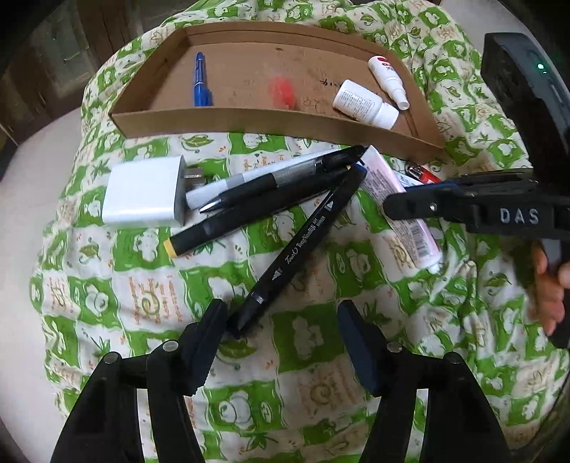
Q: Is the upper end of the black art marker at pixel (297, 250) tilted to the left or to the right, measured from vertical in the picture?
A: to the right
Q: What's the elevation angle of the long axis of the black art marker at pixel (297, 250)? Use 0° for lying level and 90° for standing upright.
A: 5 degrees
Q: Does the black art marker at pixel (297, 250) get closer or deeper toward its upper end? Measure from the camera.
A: deeper
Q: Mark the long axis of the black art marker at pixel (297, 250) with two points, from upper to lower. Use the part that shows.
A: (362, 166) and (230, 333)
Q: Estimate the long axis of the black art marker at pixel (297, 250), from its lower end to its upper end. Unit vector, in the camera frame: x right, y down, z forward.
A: (0.61, -0.72, 0.33)
